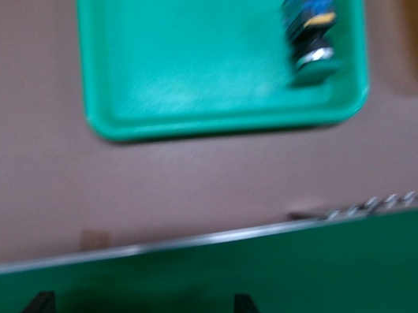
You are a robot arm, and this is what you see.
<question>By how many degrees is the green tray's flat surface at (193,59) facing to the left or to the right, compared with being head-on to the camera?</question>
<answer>Right by 4°</answer>
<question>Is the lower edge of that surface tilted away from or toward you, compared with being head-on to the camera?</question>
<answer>Toward</answer>
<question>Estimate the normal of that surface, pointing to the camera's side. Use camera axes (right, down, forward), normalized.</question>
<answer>(0.12, -0.11, -0.99)</answer>
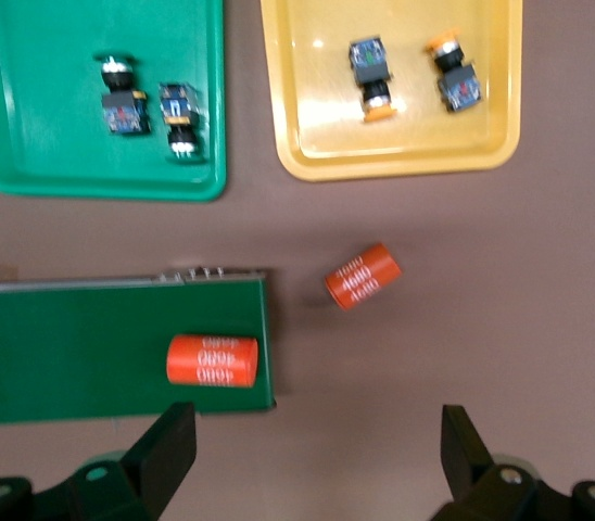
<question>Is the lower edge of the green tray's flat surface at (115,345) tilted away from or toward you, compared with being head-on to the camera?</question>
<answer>Away</answer>
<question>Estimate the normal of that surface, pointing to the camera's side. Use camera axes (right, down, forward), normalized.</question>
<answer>(-0.04, 0.22, -0.97)</answer>
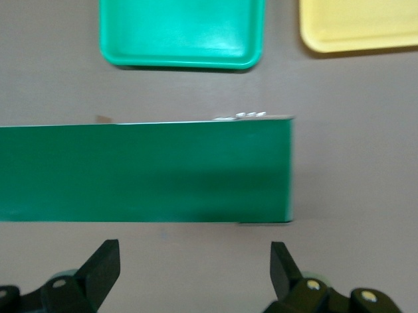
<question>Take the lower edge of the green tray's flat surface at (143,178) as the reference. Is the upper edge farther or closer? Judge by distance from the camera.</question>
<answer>Closer</answer>
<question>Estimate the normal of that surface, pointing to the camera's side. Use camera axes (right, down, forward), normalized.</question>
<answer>(-0.07, 0.14, -0.99)</answer>
